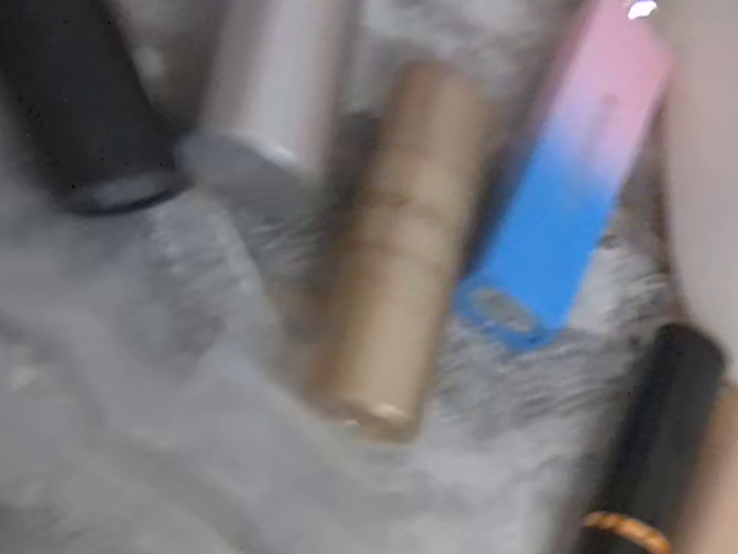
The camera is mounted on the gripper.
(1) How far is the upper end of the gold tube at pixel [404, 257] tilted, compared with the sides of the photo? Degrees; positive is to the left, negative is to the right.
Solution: -14
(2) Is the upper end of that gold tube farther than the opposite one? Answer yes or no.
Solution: yes
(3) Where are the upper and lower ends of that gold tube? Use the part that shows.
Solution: [451, 68] and [360, 430]
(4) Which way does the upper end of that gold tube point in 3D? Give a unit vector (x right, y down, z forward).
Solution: [0.30, -0.89, 0.35]
